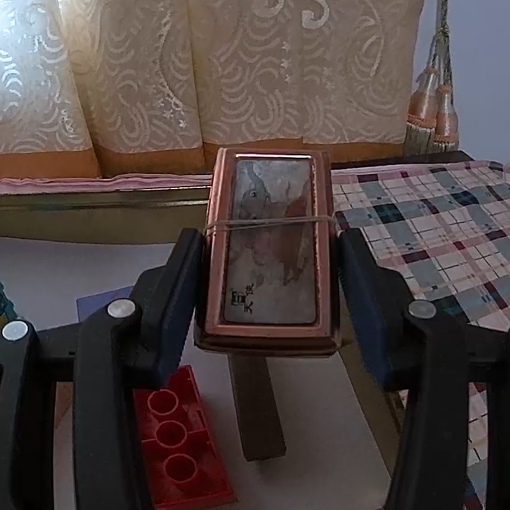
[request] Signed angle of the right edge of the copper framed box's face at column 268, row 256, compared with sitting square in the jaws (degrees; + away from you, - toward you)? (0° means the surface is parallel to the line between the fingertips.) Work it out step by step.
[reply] Normal (right, down, forward): [-0.01, -0.40, -0.92]
Line between the fingertips: [1.00, 0.01, -0.03]
Result: 1
